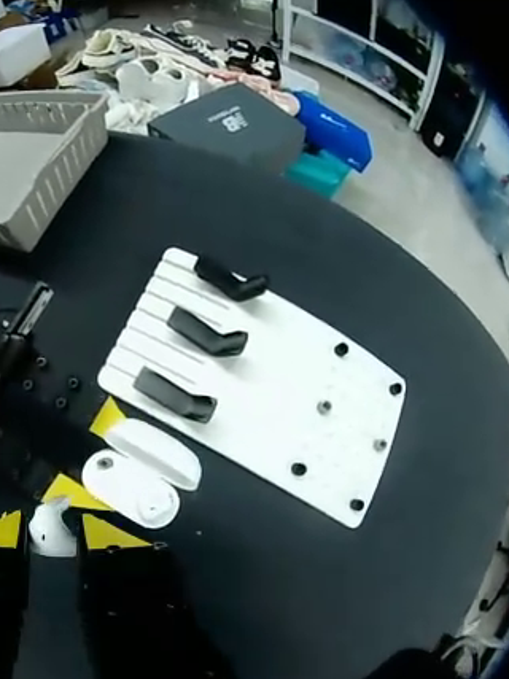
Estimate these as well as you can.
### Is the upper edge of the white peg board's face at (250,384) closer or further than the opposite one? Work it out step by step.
Normal (right, down, forward): (0.26, -0.32, -0.91)
Result: further

